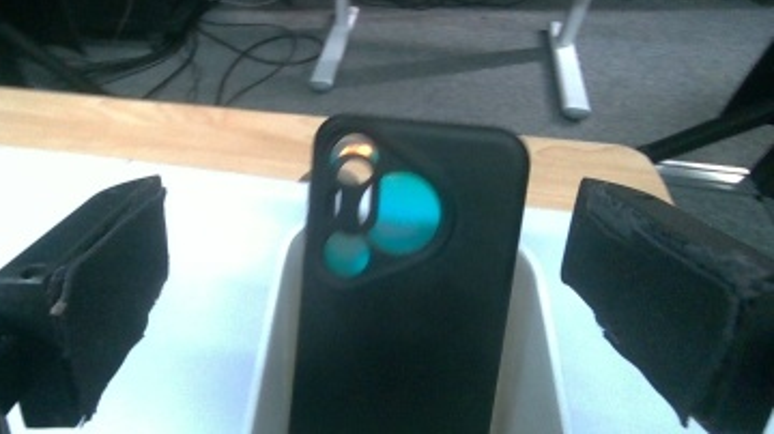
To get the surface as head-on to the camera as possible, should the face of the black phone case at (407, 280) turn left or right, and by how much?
turn it right by 1°
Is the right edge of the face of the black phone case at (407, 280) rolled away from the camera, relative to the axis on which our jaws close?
nope
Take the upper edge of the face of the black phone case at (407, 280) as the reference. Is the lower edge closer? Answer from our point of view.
nope
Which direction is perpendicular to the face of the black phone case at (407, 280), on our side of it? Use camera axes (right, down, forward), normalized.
x=-0.05, y=0.17, z=-0.98
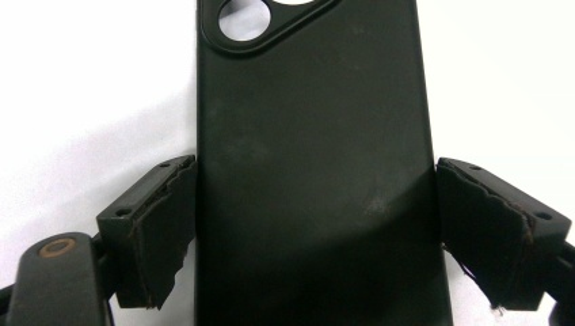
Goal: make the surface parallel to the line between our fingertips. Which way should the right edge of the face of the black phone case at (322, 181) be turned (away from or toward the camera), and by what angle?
turn it away from the camera by 1°
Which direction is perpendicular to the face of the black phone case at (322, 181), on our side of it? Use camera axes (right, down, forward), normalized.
x=-0.02, y=-0.12, z=-0.99
